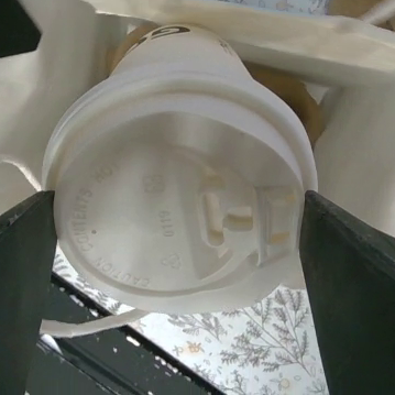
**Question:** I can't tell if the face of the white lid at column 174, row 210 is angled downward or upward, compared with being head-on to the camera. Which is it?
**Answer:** Down.

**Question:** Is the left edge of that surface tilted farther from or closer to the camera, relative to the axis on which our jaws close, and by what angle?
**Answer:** 0°.

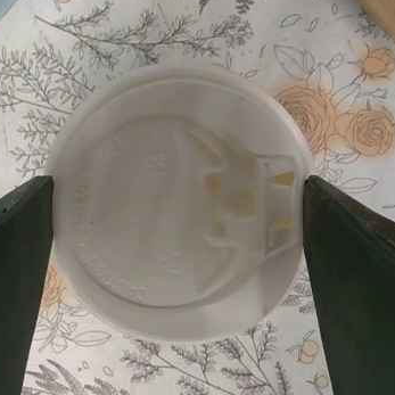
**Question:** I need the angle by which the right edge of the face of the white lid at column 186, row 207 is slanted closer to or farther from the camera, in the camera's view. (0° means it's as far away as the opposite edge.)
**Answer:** Farther by 1°.

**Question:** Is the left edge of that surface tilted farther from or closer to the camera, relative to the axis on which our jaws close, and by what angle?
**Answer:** Closer by 1°.

